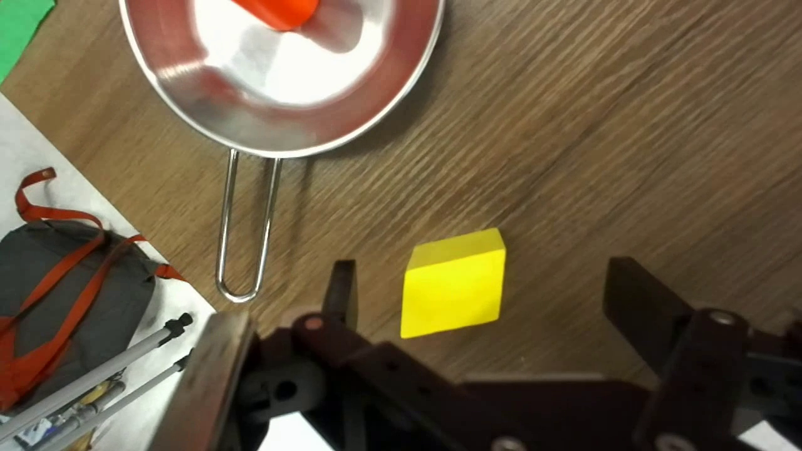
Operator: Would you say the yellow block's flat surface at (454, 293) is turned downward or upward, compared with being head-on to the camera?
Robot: Downward.
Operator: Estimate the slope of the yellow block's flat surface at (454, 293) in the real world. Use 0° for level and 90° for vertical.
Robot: 7°.
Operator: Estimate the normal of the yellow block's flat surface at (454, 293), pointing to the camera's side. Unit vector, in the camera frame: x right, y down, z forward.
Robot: x=-0.04, y=0.24, z=-0.97
